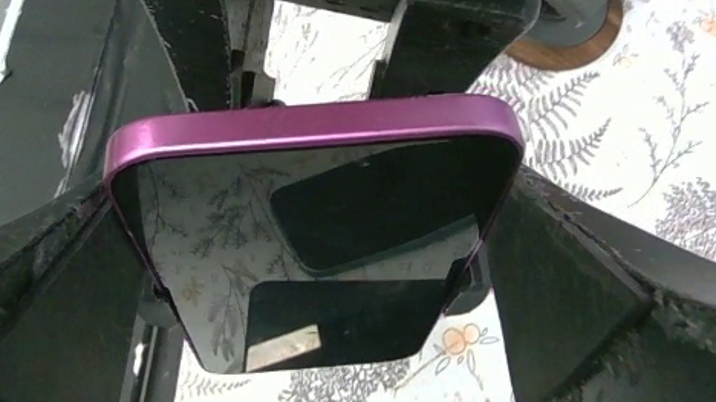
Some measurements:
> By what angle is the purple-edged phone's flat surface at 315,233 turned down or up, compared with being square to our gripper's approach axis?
Up by 1 degree.
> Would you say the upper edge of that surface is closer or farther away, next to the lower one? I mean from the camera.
Closer.
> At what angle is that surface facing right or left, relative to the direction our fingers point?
Right by 5 degrees.
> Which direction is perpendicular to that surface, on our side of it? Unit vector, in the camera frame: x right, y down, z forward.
x=0.12, y=0.86, z=-0.50
